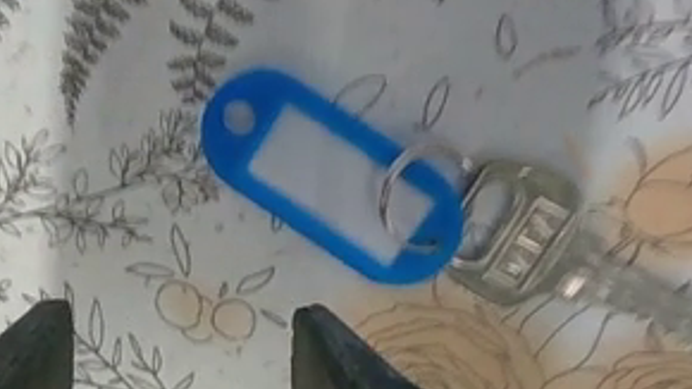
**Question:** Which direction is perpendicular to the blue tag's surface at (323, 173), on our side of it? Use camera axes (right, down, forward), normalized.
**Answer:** (-0.05, 0.25, -0.97)

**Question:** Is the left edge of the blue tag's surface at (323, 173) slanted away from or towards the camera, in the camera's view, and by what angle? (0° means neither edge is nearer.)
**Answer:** 4 deg away

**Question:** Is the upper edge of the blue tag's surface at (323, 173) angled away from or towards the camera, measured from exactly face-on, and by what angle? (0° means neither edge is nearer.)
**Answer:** 13 deg towards

